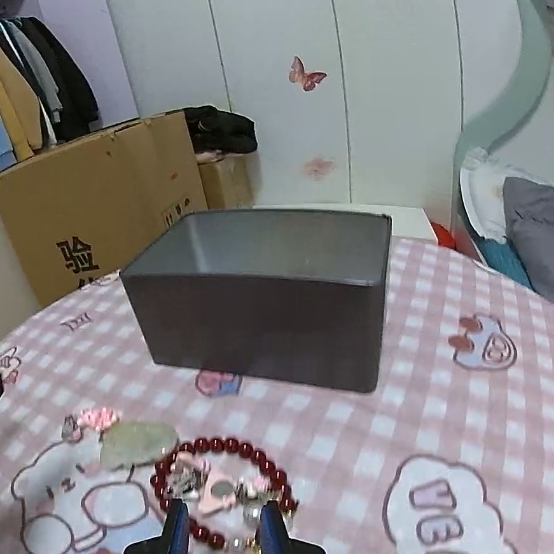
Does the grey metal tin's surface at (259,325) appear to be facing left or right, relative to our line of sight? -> Left
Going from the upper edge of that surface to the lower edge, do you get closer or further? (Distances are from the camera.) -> Further
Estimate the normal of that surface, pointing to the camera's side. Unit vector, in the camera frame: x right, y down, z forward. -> [-0.27, 0.48, -0.83]
